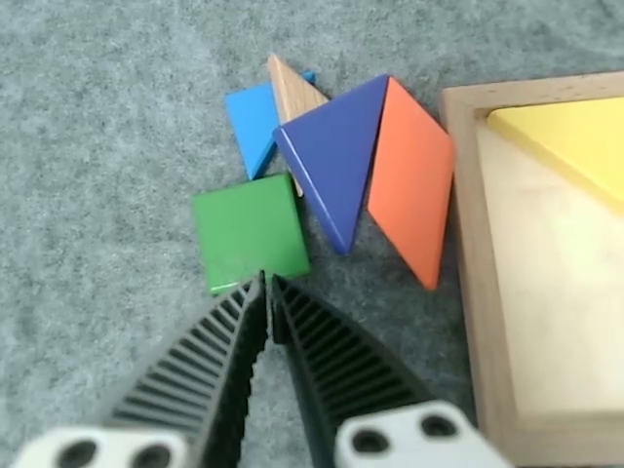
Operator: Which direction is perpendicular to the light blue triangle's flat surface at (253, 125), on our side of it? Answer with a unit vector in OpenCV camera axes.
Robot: x=-0.10, y=-0.16, z=-0.98
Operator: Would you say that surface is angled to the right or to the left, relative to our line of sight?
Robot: Left
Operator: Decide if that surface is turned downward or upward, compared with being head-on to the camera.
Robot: Up
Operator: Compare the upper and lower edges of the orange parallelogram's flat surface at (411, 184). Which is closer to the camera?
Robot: Lower
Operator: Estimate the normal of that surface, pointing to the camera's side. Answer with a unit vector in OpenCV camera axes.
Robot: x=-0.09, y=-0.20, z=-0.98
